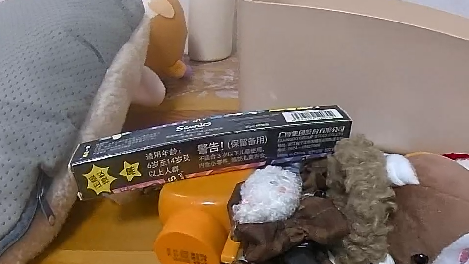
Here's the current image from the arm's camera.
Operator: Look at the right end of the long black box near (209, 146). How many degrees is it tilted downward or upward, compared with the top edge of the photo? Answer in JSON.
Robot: {"direction": "up", "degrees": 10}
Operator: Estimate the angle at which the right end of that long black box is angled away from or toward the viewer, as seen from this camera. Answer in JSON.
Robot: {"direction": "away", "degrees": 4}
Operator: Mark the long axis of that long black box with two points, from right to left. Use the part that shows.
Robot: (353, 128) and (70, 178)
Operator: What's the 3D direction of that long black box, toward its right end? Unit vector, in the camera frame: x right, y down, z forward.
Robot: [0.98, -0.13, 0.14]
